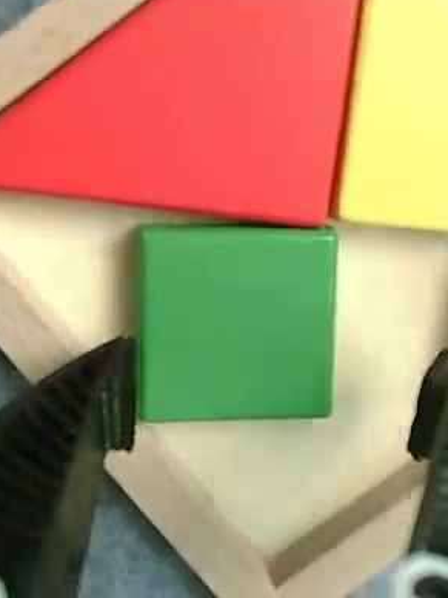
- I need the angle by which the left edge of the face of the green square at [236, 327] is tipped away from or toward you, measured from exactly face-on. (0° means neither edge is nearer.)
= 9° toward me
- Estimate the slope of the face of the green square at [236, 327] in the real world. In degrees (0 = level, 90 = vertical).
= 2°
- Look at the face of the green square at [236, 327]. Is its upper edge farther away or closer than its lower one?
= closer
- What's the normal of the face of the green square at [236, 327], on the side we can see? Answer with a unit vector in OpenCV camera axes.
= [0.14, 0.23, -0.96]
